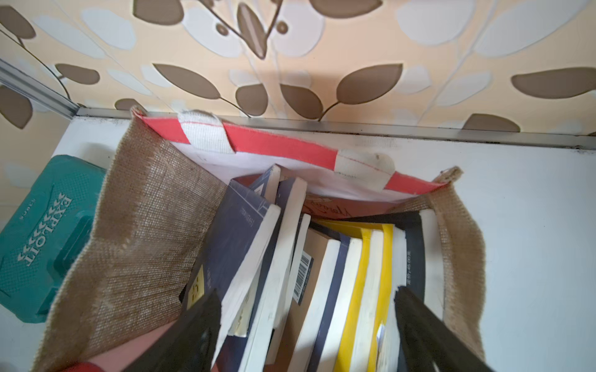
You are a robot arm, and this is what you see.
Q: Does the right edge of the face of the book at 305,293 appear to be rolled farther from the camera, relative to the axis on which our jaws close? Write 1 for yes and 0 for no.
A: 0
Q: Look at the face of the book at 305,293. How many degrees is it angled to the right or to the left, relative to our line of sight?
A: 49 degrees to the left
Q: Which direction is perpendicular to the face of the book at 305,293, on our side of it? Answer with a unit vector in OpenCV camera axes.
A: (-0.77, -0.36, -0.52)
